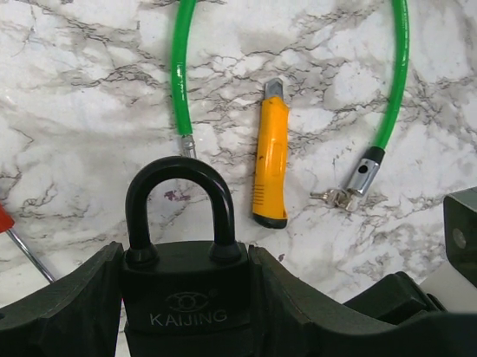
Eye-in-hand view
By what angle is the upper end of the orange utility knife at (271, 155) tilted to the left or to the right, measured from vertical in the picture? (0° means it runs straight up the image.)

4° to the right

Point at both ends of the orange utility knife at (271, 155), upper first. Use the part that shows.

(276, 79) and (267, 227)

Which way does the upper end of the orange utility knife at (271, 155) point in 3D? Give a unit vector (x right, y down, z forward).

(0.05, -1.00, -0.05)

